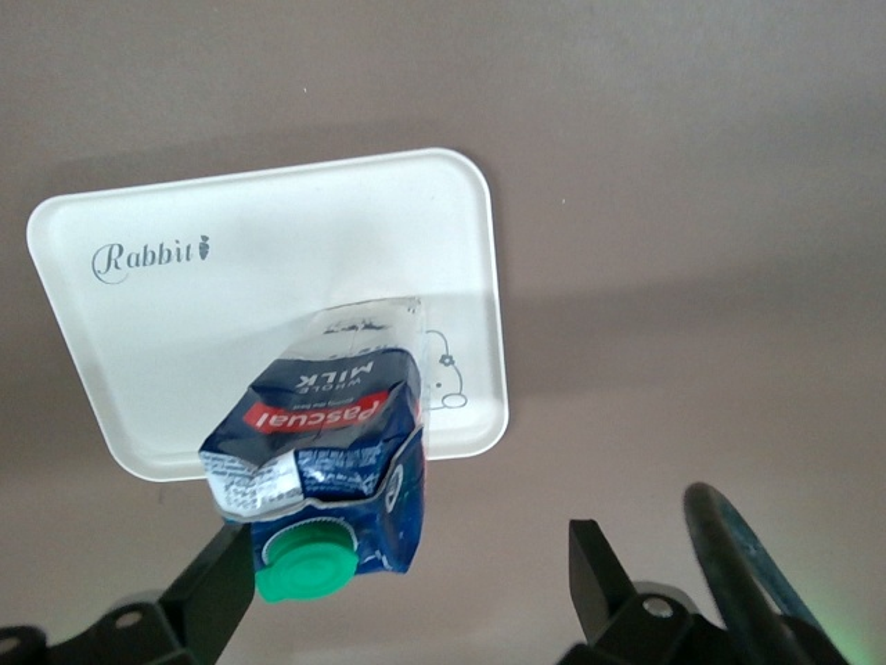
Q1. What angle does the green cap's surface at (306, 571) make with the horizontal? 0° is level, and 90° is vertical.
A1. 16 degrees.

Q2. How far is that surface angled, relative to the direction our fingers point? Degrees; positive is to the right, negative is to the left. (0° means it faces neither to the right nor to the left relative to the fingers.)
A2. 14

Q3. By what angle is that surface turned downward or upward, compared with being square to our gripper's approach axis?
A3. Downward by 20 degrees.

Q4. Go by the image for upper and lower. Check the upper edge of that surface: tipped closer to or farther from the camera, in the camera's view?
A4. Closer to the camera.

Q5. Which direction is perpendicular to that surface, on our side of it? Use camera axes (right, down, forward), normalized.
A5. x=0.24, y=0.42, z=-0.87

